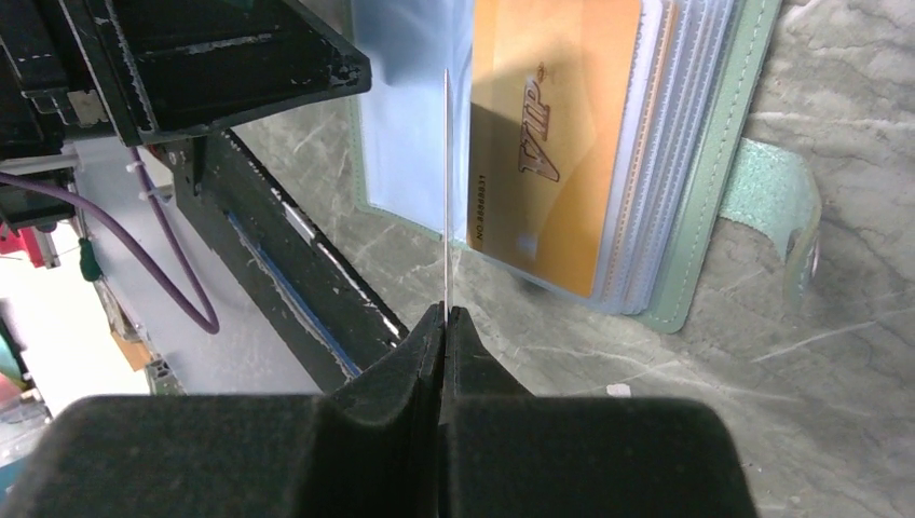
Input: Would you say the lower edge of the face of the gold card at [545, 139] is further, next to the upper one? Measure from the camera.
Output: yes
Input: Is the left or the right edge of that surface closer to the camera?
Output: the right edge
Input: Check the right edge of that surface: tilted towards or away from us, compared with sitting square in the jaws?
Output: towards
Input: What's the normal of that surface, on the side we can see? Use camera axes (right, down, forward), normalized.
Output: (-0.68, 0.33, -0.65)
